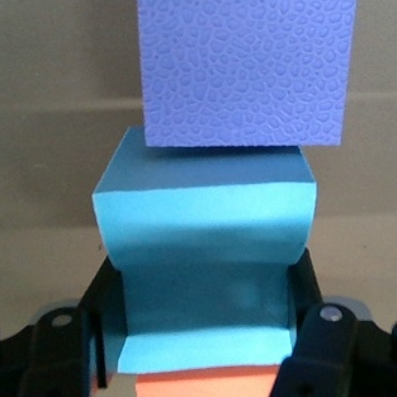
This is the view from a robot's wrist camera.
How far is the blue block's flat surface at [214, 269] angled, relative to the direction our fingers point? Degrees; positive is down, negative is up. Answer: 13
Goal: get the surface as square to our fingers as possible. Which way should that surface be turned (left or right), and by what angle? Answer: Turn it left by 2 degrees
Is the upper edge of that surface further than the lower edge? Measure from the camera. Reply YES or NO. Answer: NO
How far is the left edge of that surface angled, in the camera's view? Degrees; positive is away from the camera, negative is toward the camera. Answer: 0
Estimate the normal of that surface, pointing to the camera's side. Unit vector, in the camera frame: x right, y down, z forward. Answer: (-0.03, 0.53, -0.85)
